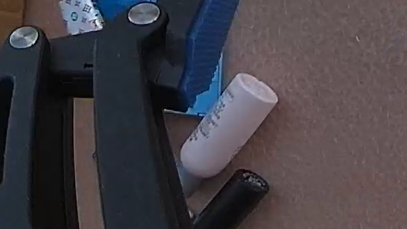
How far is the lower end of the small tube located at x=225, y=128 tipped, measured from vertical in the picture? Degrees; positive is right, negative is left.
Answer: -38
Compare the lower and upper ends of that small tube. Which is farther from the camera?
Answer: Lower
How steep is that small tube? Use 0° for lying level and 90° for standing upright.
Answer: 1 degree
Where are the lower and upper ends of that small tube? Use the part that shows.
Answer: x=189, y=173 and x=261, y=81
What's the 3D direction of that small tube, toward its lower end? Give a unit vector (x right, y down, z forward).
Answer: (-0.53, 0.73, 0.44)
